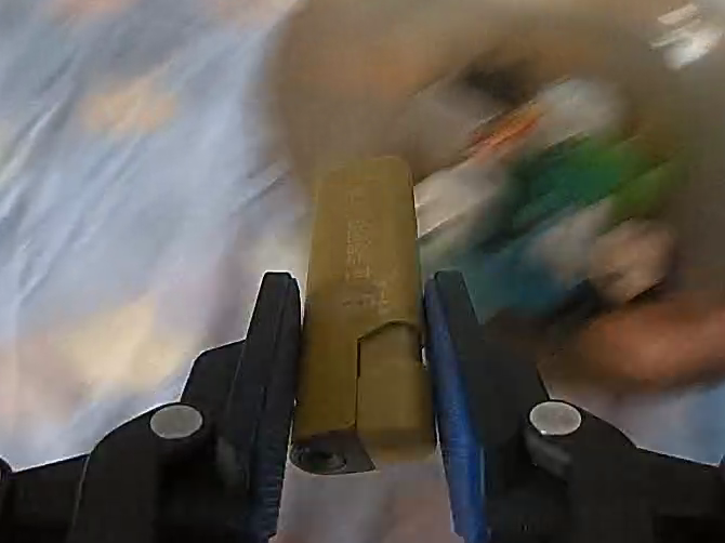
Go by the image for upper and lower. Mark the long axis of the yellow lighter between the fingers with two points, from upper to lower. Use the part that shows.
x=368, y=156 and x=361, y=475

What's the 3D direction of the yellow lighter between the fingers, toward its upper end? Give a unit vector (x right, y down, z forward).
(0.02, -0.71, 0.70)

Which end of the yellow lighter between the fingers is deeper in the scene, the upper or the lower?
Upper.

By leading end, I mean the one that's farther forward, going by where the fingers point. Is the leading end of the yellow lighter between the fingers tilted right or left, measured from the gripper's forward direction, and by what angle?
Right by 2°.

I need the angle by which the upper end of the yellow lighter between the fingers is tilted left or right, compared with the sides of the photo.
Right by 1°.

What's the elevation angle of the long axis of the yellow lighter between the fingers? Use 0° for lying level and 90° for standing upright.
11°.

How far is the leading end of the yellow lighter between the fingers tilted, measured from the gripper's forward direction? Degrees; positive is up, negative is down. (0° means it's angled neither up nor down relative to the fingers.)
18

